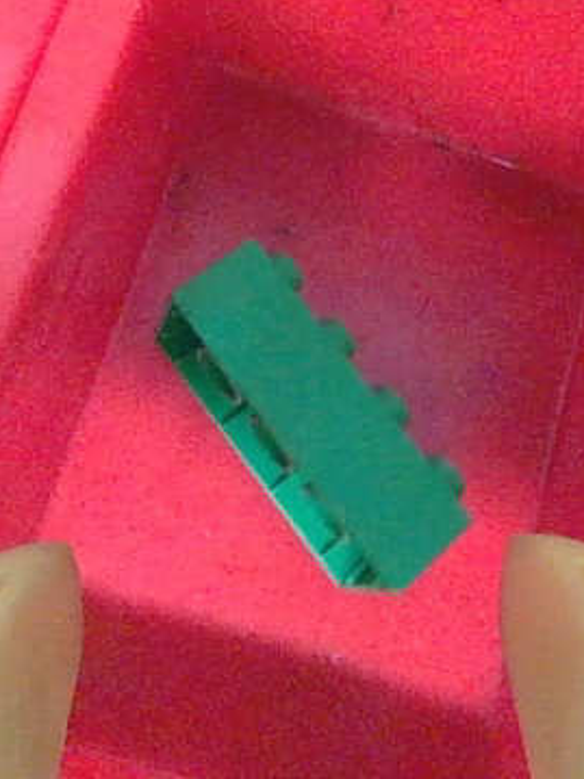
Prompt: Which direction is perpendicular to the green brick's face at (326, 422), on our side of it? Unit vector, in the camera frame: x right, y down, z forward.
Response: x=0.08, y=-0.14, z=-0.99

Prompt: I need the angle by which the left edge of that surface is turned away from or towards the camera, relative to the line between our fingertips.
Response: 4 degrees towards the camera

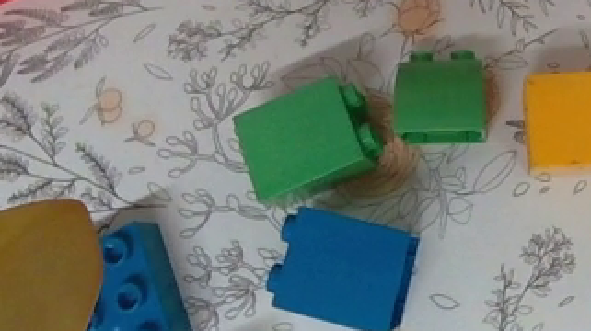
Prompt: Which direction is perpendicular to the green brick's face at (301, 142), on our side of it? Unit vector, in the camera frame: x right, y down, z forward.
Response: x=-0.27, y=-0.11, z=-0.96

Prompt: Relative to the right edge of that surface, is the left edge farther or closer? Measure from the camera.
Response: farther

